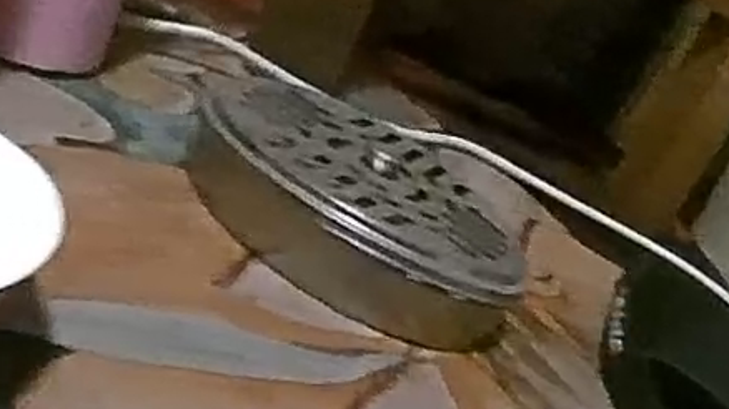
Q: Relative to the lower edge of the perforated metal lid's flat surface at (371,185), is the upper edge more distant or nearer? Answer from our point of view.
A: More distant.
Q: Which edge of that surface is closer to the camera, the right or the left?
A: The left edge.
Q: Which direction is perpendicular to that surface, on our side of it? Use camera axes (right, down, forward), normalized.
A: x=0.46, y=-0.81, z=-0.36
